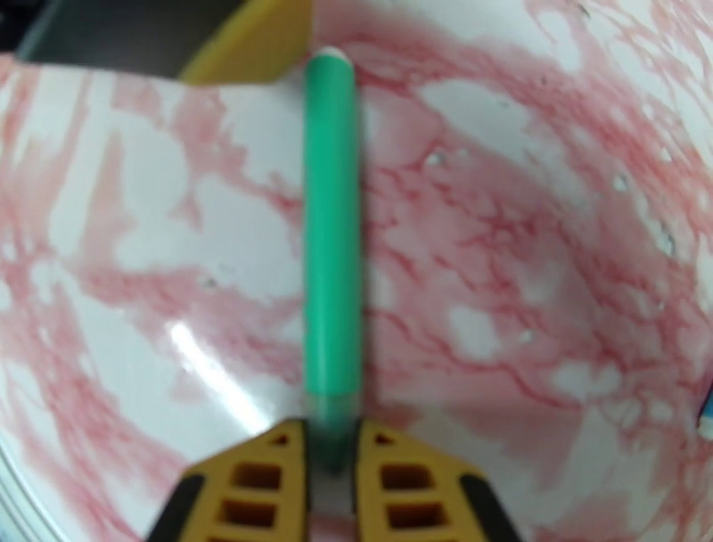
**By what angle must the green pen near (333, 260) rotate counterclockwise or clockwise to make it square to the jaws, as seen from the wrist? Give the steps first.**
Ends: upper (332, 47); lower (335, 472)
Axis, lower to upper (right, down, forward): [-0.01, -1.00, 0.10]
Fingers: [-0.05, -0.49, 0.87]
Result: 0 degrees.

